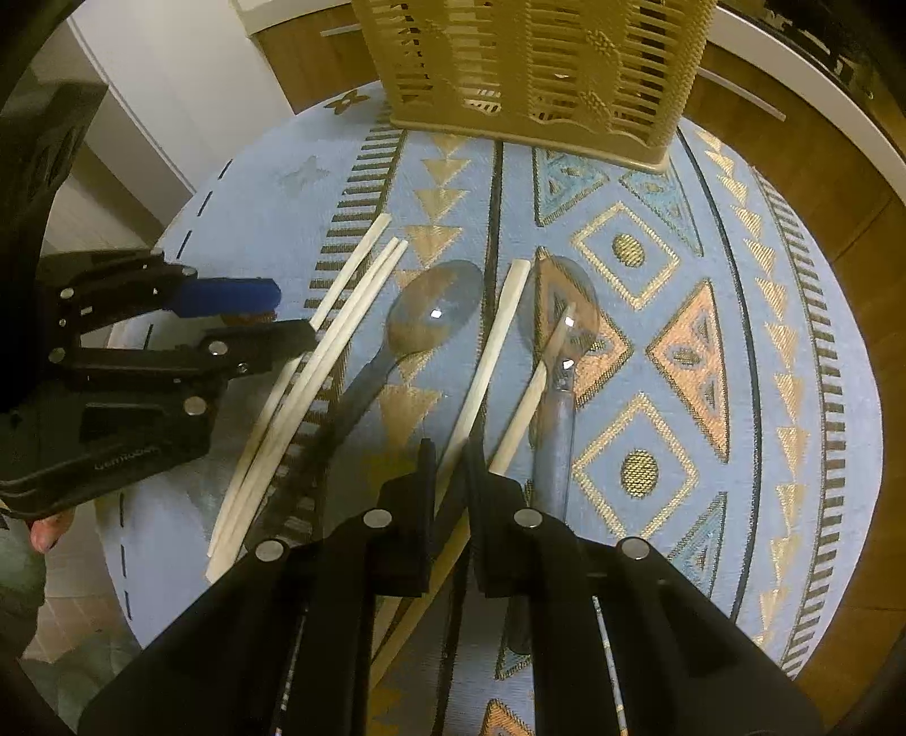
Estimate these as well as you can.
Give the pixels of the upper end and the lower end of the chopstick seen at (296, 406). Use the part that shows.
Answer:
(403, 239) and (214, 583)
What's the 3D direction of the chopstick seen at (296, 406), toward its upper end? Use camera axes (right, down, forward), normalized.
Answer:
(0.49, -0.85, 0.19)
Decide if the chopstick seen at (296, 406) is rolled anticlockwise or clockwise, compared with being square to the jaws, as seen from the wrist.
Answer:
clockwise
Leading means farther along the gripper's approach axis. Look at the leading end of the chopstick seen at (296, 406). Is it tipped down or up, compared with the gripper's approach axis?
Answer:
up
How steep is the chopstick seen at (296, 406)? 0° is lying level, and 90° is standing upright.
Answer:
0 degrees
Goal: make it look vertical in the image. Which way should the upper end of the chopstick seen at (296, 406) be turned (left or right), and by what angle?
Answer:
turn it left by 29 degrees
